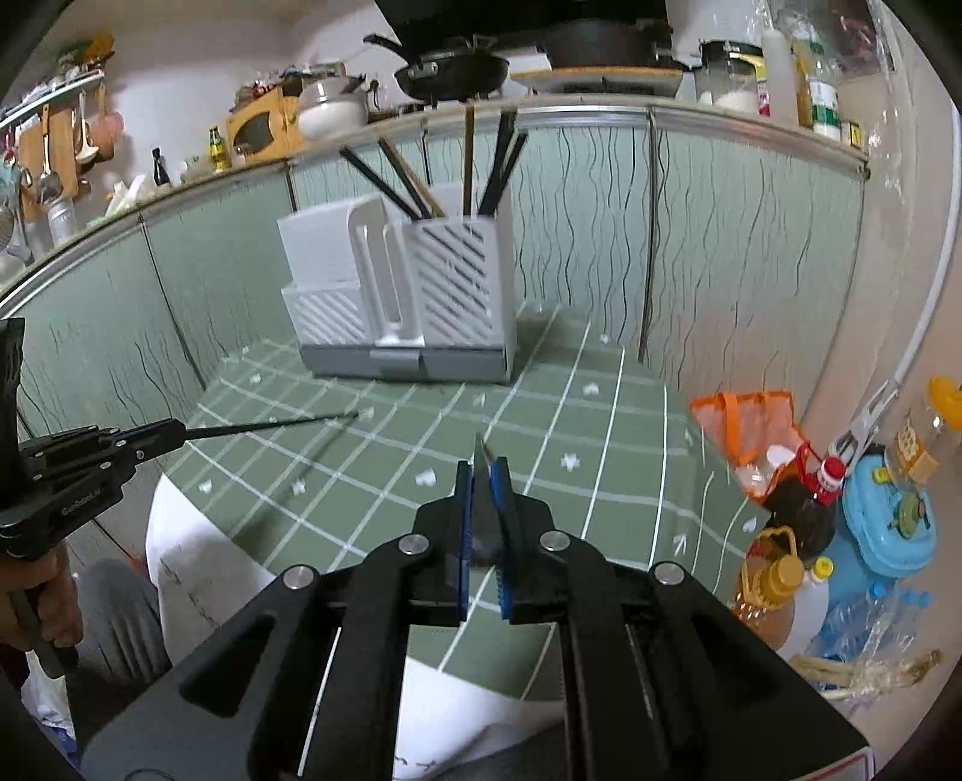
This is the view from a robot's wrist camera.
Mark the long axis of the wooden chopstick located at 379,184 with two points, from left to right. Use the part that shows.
339,148 and 419,220
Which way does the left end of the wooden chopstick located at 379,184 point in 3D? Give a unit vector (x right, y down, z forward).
x=-0.57, y=-0.41, z=-0.71
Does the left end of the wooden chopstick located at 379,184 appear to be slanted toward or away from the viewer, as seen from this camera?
Toward
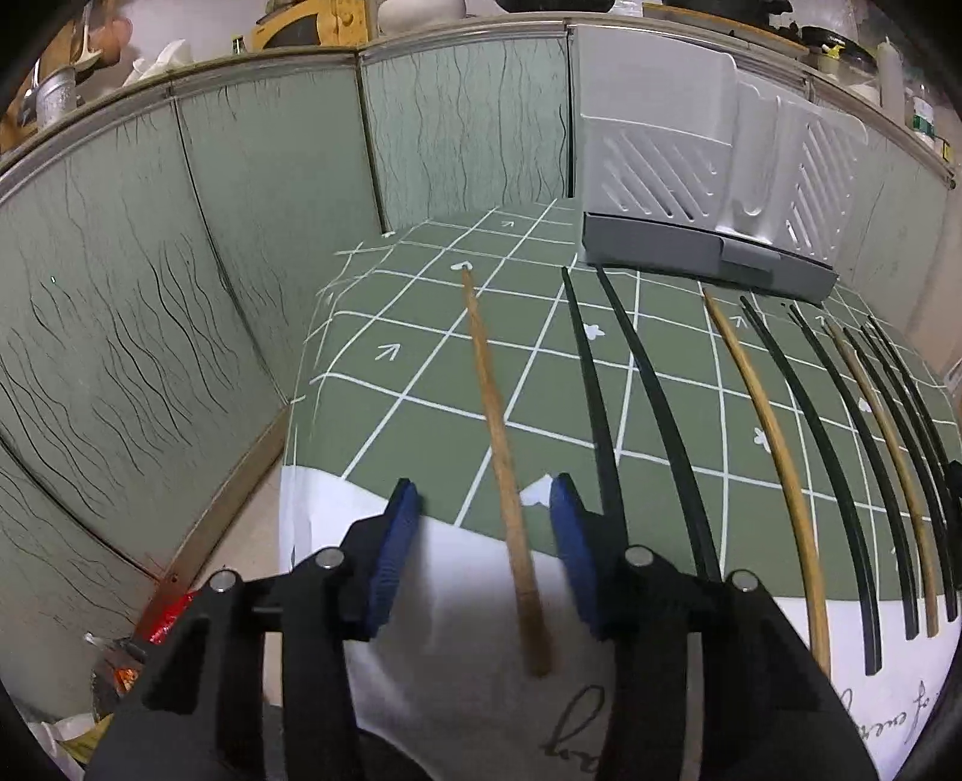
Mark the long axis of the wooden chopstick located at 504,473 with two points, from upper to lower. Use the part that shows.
464,267 and 542,676
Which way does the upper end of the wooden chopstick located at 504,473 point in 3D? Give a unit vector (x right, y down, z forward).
x=-0.12, y=-0.69, z=0.71
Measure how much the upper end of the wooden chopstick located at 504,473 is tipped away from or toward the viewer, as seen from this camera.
Away by 47 deg
